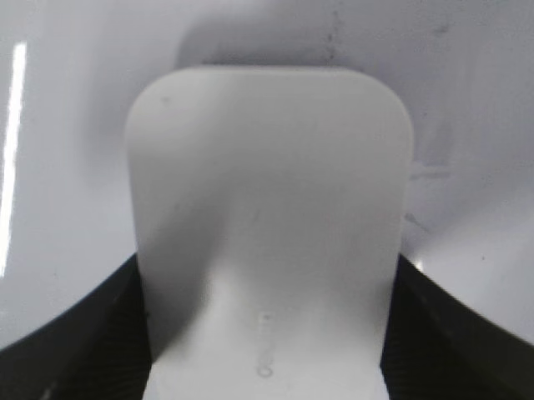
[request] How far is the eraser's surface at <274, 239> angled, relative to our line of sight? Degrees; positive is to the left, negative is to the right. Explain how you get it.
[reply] Normal (right, down, forward): [-0.02, 0.33, -0.94]
Result: 1
